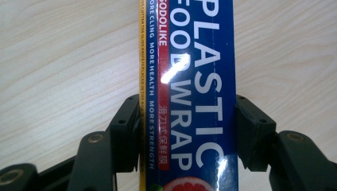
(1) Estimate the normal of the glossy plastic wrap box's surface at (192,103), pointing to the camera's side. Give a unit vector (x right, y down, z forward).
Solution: [0.12, -0.13, -0.98]
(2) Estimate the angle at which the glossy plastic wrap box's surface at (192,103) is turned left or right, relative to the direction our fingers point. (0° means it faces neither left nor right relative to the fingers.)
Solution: right by 8°
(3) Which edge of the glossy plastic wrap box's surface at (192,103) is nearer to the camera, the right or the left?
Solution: left
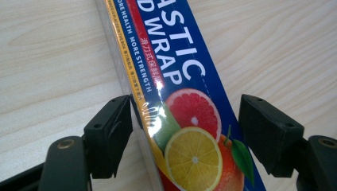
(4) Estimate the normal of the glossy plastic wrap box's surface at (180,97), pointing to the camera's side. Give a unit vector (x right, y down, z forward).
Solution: [0.18, -0.22, -0.96]
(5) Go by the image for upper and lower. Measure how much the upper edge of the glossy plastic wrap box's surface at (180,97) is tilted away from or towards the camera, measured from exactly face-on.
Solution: away by 12°
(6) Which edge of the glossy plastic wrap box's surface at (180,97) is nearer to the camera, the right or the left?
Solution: left
